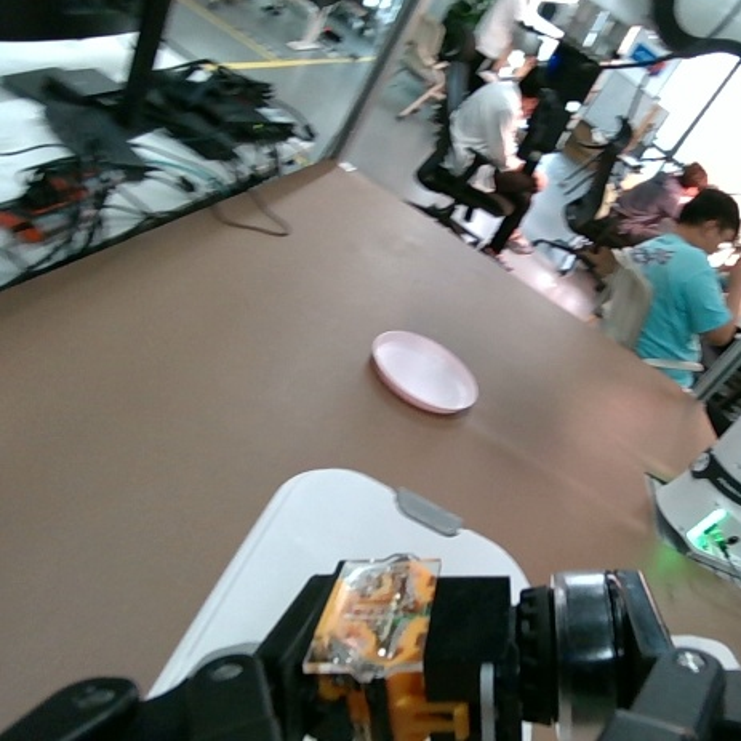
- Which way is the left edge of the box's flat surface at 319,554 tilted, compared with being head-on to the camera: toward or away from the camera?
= Toward
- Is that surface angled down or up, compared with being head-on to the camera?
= Up
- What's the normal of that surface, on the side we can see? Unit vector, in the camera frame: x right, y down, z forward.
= (0.41, -0.73, -0.54)
